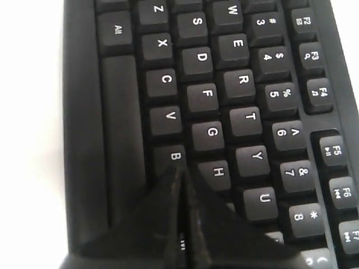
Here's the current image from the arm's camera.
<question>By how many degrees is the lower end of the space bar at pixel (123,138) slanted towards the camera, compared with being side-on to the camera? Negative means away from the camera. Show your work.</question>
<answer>Ends: lower (128,223); upper (117,55)
Axis, upper to lower (right, down, forward): (0.10, 0.98, -0.14)
Result: 9</answer>
